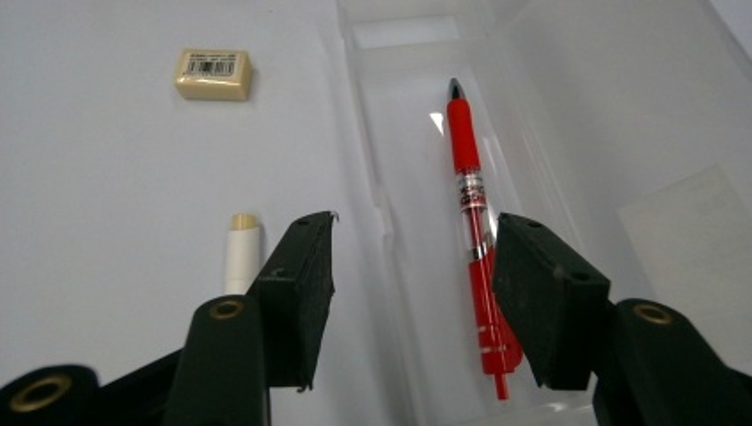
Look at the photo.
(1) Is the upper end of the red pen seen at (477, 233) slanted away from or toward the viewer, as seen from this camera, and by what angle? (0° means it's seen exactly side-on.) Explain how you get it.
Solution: Ends: upper (452, 79); lower (504, 400)
Axis, lower to upper (right, down, forward): x=-0.05, y=-0.92, z=0.38
Result: away from the viewer by 21 deg
